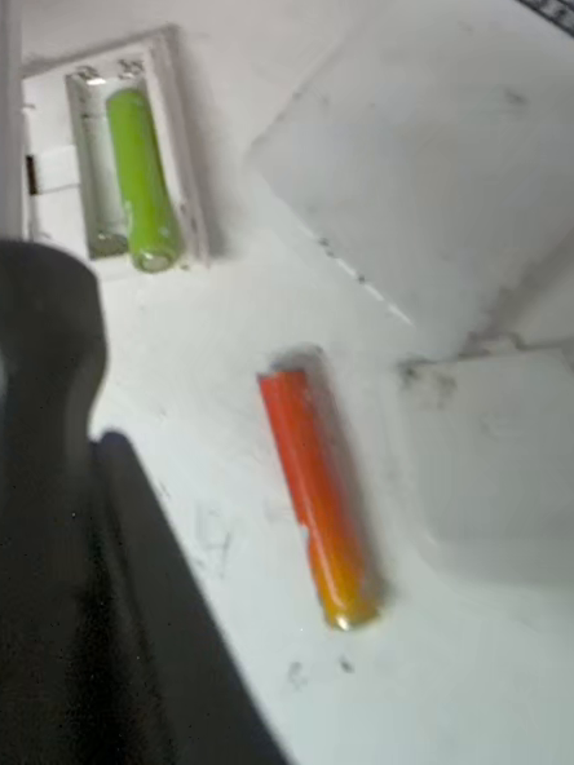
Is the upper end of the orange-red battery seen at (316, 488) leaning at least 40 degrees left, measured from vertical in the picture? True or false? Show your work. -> Ends: upper (281, 366); lower (355, 627)
Result: false
